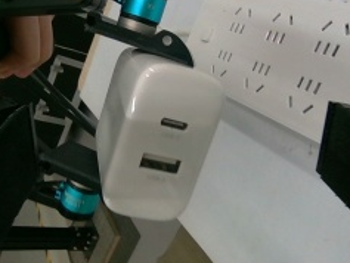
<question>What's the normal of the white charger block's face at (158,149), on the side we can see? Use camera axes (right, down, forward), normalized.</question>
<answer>[0.18, 0.34, -0.92]</answer>
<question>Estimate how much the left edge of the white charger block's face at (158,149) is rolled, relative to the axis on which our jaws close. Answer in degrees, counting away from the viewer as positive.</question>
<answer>-5</answer>
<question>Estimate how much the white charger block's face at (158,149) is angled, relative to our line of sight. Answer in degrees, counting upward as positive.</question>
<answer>-24</answer>
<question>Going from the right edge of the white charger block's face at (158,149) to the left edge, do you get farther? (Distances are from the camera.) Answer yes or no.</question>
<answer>No.</answer>
